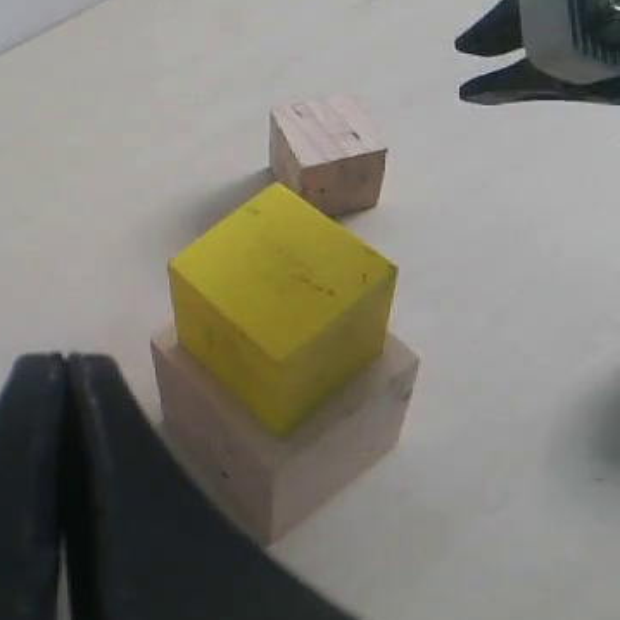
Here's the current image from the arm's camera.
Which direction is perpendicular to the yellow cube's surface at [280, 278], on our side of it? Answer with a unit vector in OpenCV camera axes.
x=0.06, y=-0.54, z=-0.84
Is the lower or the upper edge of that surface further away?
Upper.
